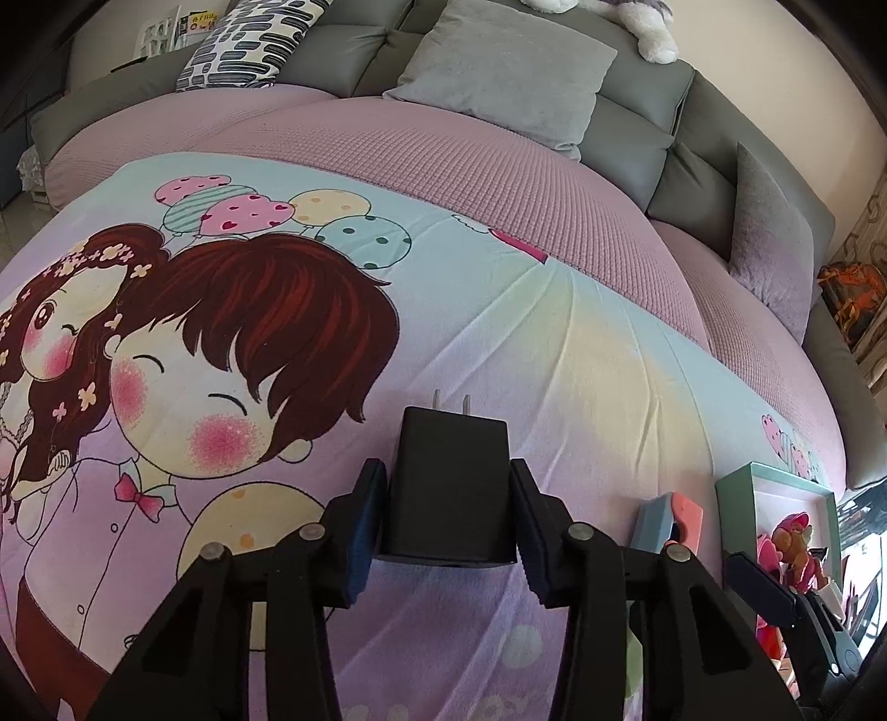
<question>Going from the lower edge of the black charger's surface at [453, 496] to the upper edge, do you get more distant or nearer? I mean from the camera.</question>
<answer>more distant</answer>
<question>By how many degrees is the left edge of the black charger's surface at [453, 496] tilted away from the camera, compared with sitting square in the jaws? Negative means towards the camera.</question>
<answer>-10</answer>
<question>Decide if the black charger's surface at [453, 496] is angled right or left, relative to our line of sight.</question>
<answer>right</answer>
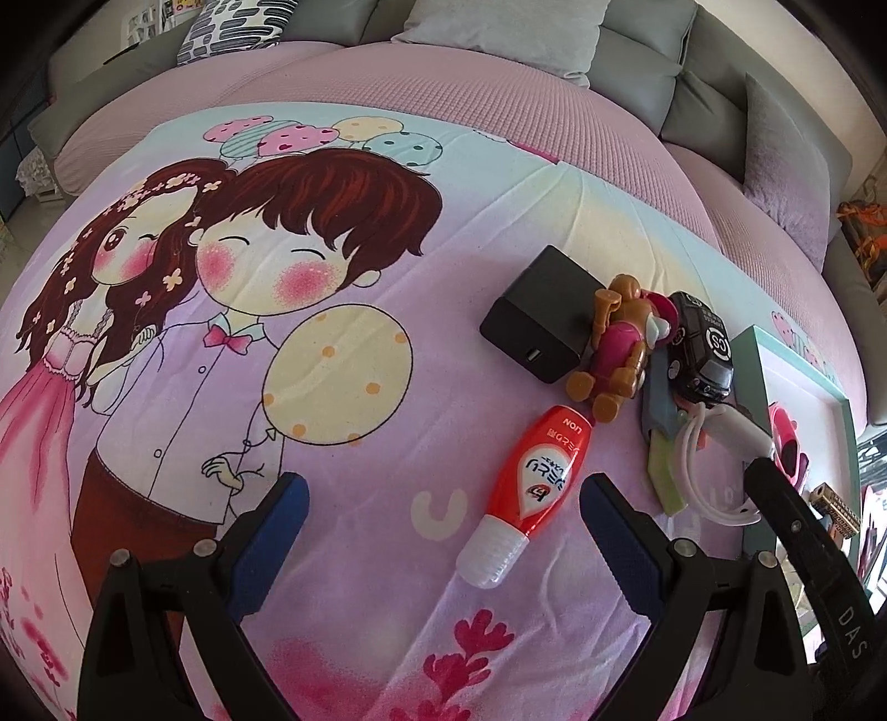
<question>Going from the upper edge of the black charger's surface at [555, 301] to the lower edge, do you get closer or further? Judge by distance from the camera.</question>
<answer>closer</answer>
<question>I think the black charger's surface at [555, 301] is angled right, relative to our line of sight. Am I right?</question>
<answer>yes</answer>
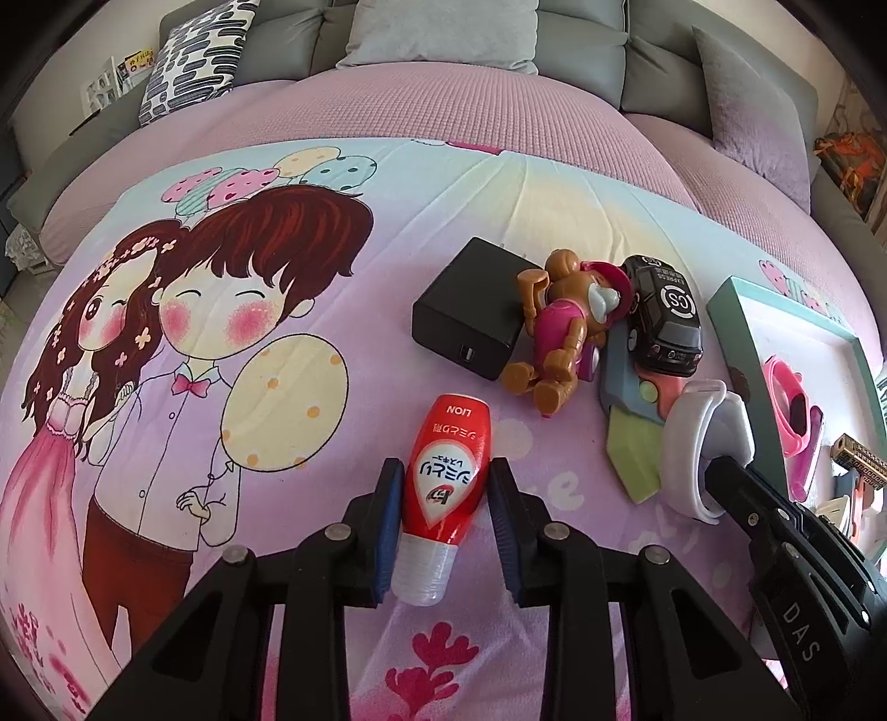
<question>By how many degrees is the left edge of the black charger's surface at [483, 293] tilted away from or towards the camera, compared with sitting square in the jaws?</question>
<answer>towards by 4 deg</answer>
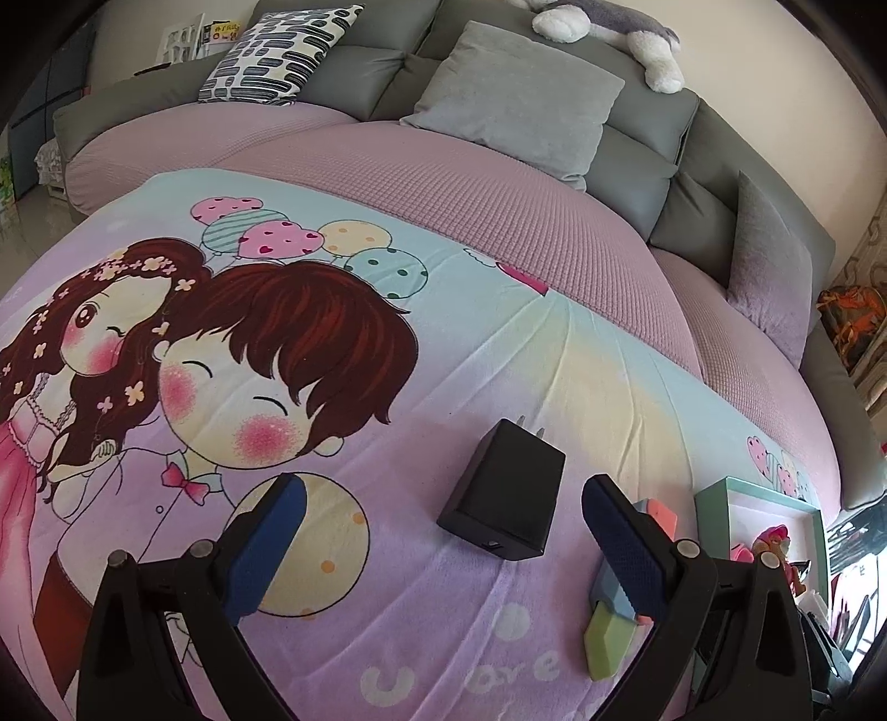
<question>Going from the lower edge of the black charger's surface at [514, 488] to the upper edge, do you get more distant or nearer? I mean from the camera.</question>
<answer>more distant</answer>
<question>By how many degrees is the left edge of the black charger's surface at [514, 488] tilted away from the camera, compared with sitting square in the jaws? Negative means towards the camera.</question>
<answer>-16</answer>
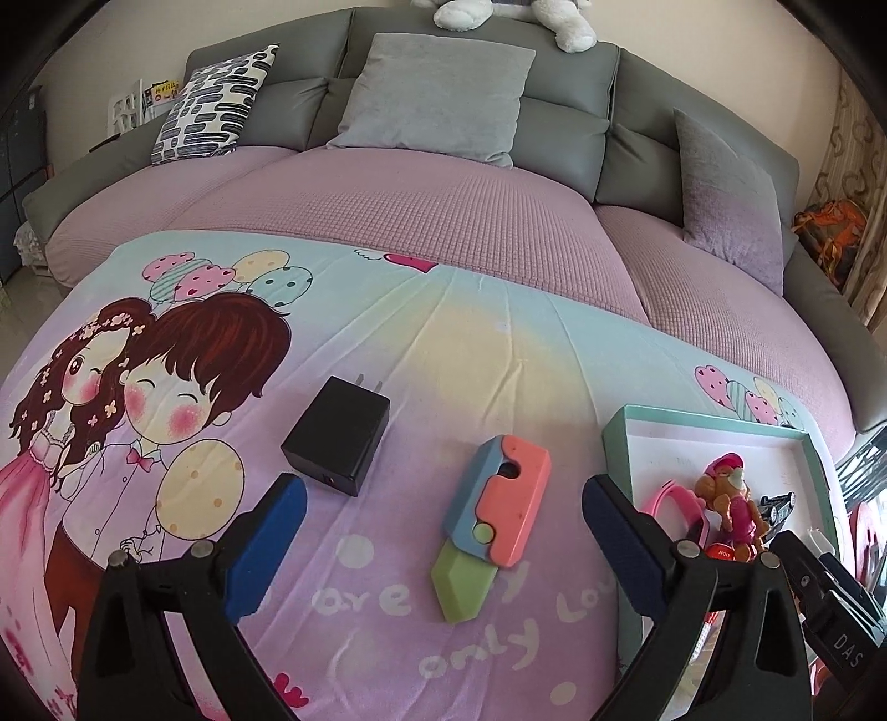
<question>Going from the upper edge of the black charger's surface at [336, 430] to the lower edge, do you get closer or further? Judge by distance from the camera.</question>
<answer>closer</answer>
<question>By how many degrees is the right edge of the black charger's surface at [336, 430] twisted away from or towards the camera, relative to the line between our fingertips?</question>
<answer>away by 8 deg</answer>
